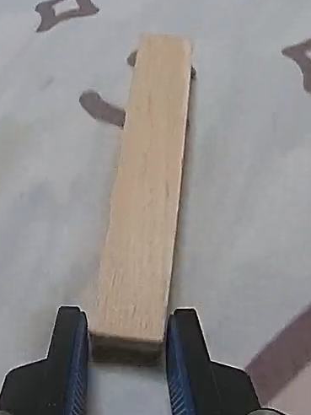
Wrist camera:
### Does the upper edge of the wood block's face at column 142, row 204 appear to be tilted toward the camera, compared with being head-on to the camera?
No.

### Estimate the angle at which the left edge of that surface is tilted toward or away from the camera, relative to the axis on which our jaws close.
3° away from the camera.

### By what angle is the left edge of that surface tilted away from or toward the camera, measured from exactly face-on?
1° away from the camera.

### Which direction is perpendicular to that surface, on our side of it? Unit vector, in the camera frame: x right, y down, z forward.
[0.00, -0.48, -0.88]

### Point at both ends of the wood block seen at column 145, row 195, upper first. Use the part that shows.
column 162, row 34 and column 126, row 355

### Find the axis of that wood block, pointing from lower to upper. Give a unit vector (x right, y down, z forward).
[0.09, -0.87, 0.48]

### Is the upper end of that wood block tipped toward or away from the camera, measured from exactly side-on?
Away from the camera.

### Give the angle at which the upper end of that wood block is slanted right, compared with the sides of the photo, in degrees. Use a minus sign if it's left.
6

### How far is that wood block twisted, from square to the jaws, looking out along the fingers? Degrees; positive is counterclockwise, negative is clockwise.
-9

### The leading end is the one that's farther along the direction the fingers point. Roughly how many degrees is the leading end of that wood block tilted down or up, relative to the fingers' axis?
45° up.

